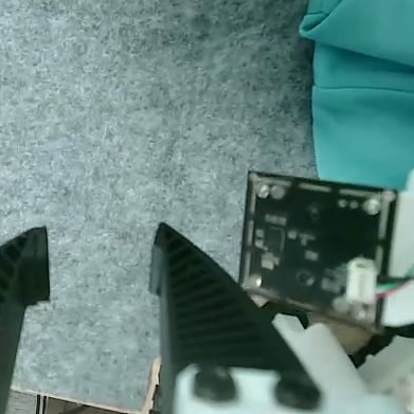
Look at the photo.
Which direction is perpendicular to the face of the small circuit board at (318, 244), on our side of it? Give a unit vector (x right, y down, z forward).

[-0.48, 0.15, -0.87]

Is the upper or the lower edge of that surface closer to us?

the upper edge

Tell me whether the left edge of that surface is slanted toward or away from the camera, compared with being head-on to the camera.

away from the camera

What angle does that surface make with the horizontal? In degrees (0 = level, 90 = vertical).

39 deg

